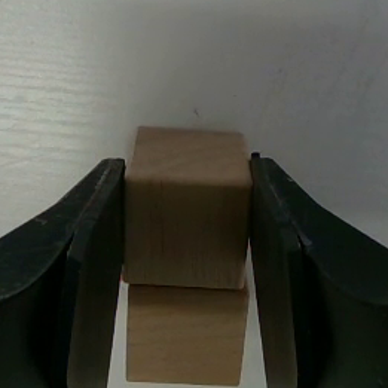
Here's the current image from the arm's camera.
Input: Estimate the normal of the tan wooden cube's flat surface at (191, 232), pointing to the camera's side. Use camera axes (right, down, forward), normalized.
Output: (-0.02, 0.44, -0.90)
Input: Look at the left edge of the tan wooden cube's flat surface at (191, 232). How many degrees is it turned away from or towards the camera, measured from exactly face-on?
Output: Away from the camera by 2 deg.
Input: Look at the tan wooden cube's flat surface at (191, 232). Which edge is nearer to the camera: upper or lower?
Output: The upper edge.
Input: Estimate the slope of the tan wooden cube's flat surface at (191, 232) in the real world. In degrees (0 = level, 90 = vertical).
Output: 3 deg.
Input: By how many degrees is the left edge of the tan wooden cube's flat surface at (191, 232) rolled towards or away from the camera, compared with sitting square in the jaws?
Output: Away from the camera by 1 deg.
